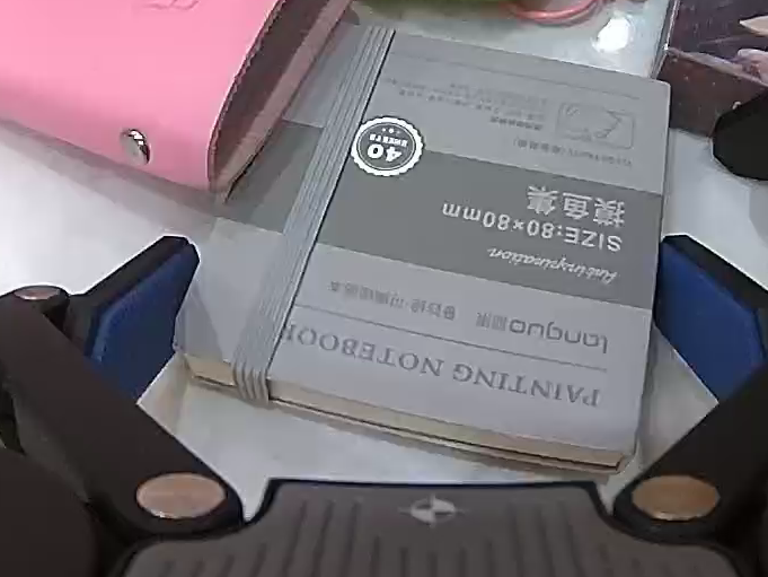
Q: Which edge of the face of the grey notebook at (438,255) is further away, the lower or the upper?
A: The upper edge.
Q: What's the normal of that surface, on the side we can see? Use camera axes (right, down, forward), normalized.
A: (-0.05, -0.37, -0.93)
